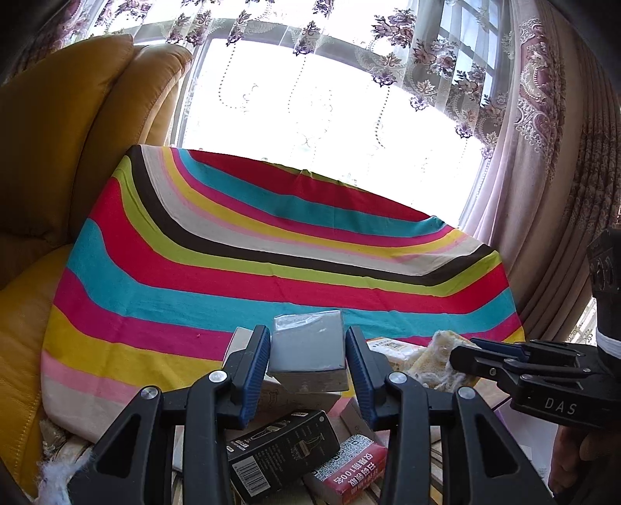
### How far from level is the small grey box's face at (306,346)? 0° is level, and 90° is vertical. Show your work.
Normal (right, down, forward): [-0.18, -0.73, -0.66]
Up: [0.28, -0.87, -0.40]
Result: 32 degrees

